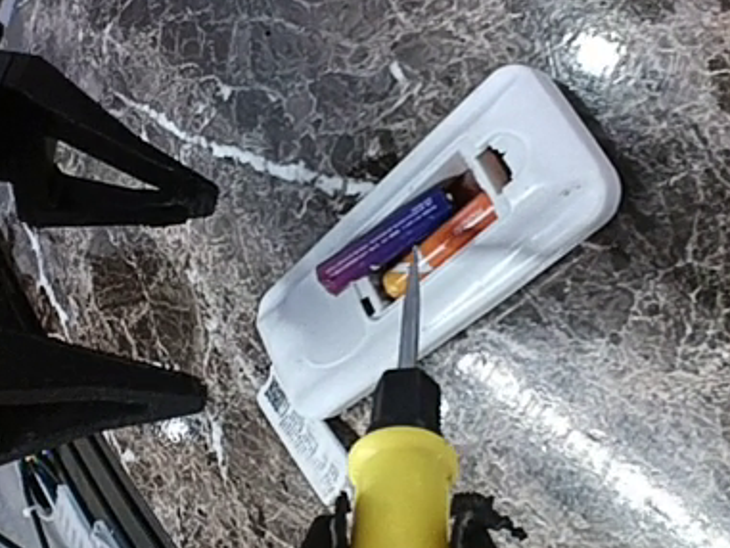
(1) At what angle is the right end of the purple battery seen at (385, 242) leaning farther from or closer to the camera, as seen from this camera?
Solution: closer to the camera by 17°
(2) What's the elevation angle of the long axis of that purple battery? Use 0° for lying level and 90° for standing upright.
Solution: 17°
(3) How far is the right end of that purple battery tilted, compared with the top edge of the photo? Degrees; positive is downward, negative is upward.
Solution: -33
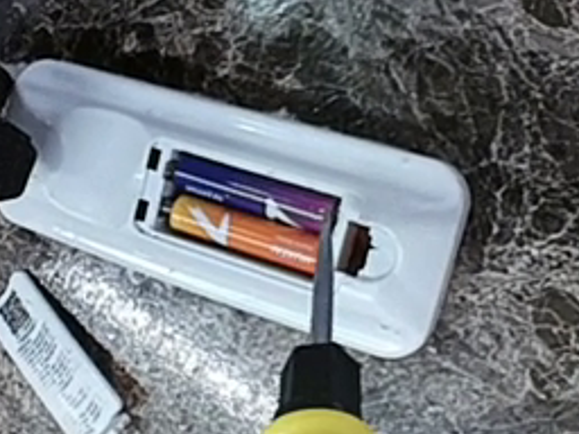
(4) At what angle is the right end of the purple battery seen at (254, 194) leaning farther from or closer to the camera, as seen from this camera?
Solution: closer to the camera by 21°
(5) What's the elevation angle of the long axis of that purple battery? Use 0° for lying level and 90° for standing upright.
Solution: 0°
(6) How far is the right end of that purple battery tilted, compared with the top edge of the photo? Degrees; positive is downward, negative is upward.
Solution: 17
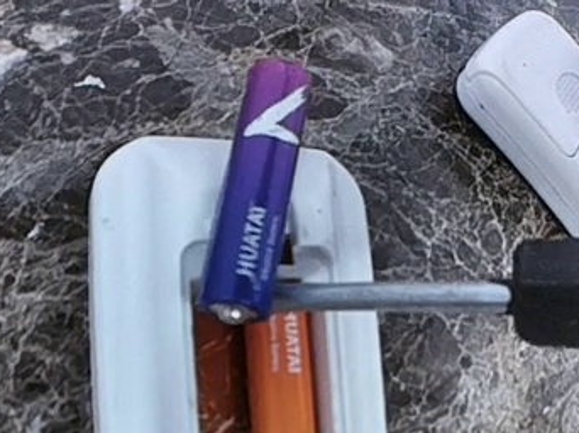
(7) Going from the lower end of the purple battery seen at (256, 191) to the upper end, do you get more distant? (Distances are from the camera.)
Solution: yes
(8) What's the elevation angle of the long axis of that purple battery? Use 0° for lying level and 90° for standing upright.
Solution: 1°
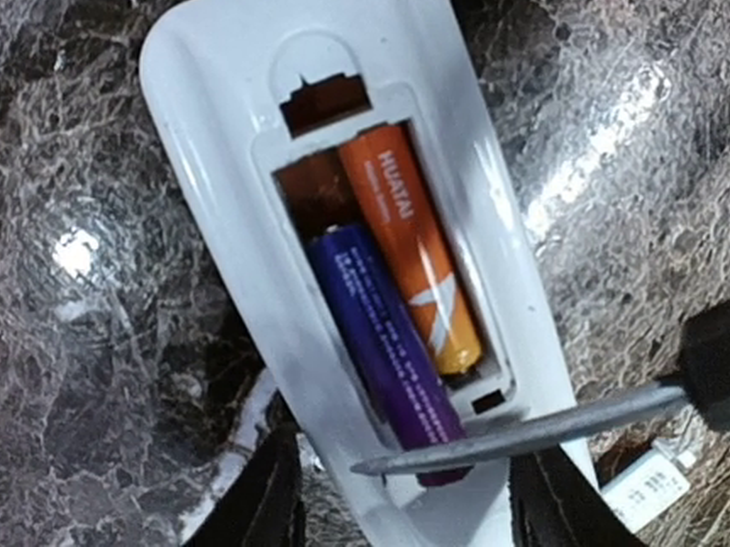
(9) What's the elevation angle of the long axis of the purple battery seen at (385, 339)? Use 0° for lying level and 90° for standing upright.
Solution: 16°
